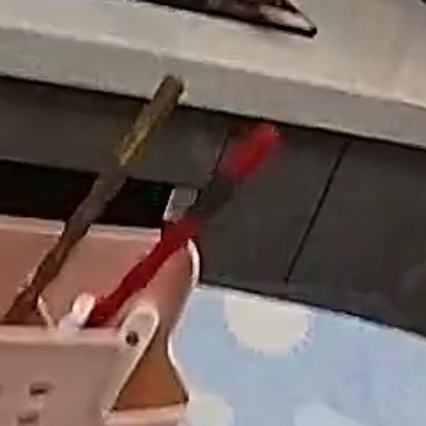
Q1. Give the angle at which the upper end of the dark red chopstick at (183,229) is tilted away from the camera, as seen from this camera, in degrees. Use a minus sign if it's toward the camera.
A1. -6

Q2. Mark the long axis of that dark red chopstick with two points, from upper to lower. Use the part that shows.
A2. (273,126) and (91,329)

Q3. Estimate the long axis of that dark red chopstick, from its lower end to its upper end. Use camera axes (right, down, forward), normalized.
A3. [0.67, -0.74, -0.07]

